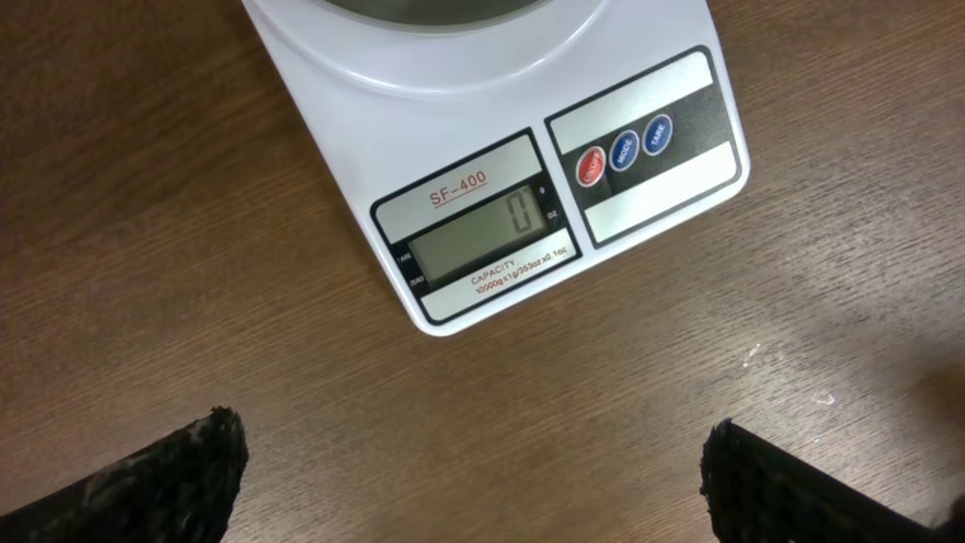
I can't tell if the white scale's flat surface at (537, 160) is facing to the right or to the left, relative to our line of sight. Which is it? right
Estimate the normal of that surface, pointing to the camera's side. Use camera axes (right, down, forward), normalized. (0.14, 0.28, -0.95)
